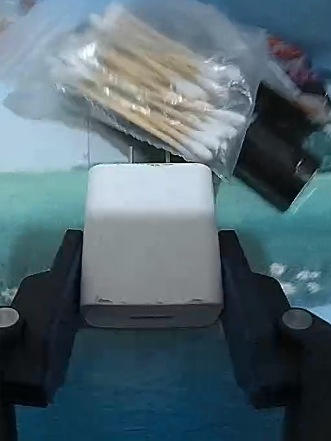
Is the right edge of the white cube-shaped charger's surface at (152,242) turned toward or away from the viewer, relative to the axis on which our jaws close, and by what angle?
Toward the viewer by 4 degrees.

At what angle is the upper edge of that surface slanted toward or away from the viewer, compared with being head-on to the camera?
Away from the viewer by 23 degrees.

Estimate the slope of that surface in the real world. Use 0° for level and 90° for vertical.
7 degrees.

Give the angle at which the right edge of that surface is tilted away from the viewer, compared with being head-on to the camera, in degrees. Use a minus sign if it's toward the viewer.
-2

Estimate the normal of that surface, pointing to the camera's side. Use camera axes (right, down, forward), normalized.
(-0.01, -0.44, -0.90)

